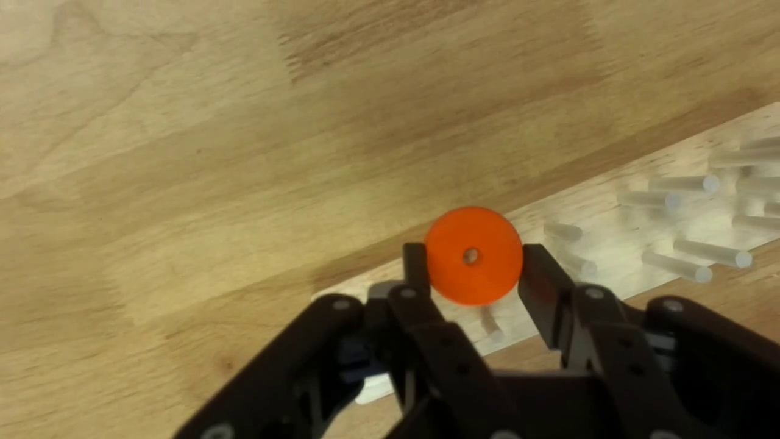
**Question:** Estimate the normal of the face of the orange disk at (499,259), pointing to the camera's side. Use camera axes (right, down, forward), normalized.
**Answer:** x=-0.10, y=-0.09, z=-0.99

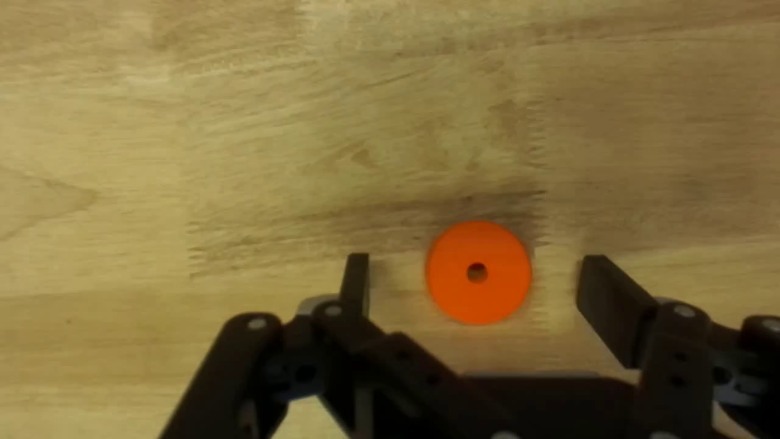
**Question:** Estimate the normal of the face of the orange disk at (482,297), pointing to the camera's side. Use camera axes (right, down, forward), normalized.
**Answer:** x=-0.07, y=0.08, z=-0.99

